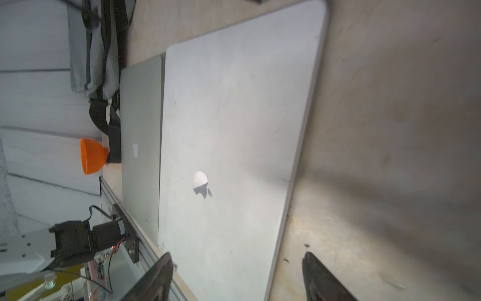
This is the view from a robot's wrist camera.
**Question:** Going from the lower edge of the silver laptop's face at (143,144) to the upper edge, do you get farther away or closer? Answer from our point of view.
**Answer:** Closer.

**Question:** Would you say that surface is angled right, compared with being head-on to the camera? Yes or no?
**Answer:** No.

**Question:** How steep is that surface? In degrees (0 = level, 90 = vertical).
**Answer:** 1°.

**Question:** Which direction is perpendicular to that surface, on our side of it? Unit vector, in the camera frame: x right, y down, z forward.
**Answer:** [-0.64, 0.08, -0.77]

